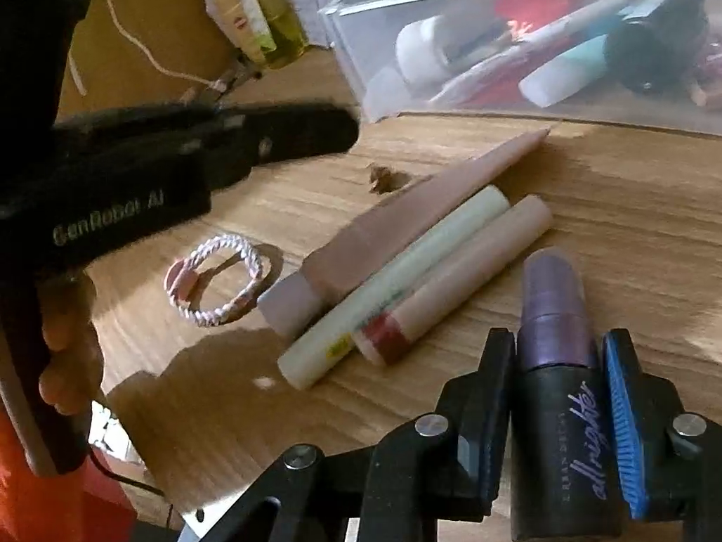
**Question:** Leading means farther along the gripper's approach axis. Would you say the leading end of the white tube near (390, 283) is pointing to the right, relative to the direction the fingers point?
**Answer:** yes

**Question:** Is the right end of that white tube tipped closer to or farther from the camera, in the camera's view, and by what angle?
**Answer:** 0°

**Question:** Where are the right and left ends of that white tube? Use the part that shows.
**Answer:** (500, 191) and (285, 378)

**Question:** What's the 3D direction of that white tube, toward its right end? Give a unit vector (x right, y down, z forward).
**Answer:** [0.77, -0.64, -0.04]

